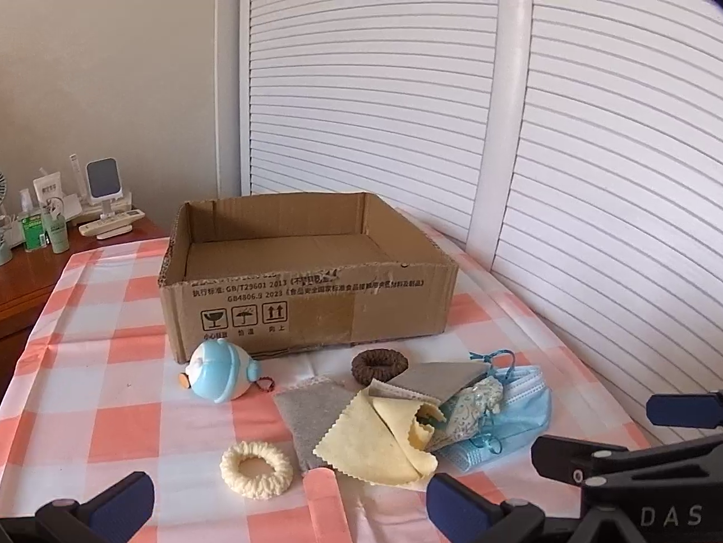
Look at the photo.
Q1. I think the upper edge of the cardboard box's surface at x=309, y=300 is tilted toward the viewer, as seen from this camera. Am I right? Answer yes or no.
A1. yes

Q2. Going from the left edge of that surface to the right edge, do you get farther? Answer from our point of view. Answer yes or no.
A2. yes

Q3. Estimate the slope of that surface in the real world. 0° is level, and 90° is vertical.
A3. 90°

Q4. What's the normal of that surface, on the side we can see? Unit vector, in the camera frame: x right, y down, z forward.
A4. (0.32, 0.45, -0.84)

